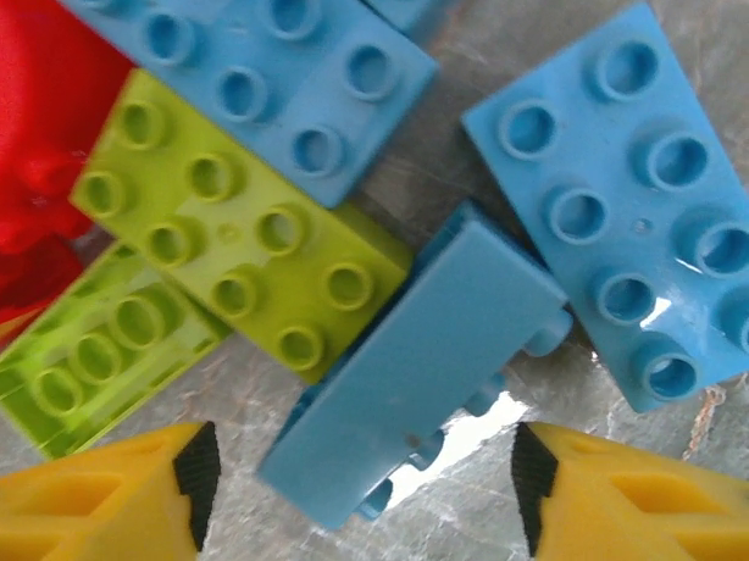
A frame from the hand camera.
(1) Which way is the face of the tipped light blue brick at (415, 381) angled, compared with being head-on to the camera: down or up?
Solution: down
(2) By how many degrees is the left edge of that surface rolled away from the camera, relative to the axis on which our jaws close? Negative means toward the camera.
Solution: 11
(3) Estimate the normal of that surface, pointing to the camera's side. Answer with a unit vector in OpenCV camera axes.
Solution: [-0.17, 0.28, -0.95]
